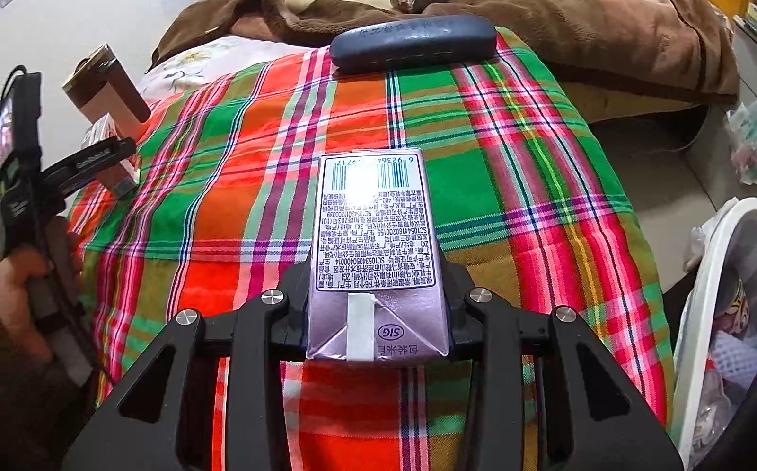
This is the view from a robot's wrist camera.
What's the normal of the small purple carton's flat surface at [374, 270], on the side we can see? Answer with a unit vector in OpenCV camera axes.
(-0.07, -0.41, -0.91)
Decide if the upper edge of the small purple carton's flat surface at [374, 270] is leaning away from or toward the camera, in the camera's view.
Away
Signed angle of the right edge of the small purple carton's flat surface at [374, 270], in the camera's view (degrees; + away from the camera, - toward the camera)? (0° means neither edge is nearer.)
-5
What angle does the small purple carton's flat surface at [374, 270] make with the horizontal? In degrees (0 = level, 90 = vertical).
8°
